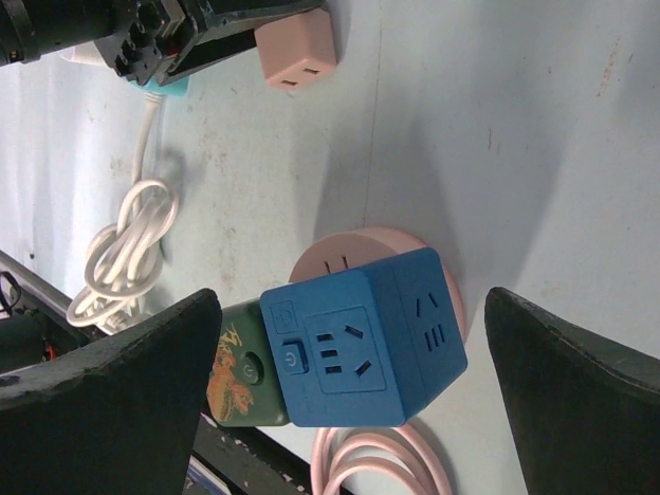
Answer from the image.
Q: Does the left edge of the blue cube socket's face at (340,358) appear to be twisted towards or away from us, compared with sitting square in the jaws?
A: Away from us.
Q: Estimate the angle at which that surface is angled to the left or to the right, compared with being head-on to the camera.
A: 38° to the left.
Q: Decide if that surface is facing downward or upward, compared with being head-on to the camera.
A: Downward.
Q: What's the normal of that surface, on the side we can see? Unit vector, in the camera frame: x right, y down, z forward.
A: x=-0.60, y=0.12, z=-0.79
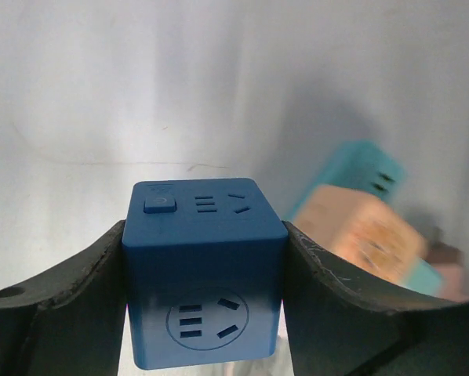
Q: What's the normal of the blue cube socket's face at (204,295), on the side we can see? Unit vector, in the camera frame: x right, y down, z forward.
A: x=0.20, y=0.29, z=-0.94
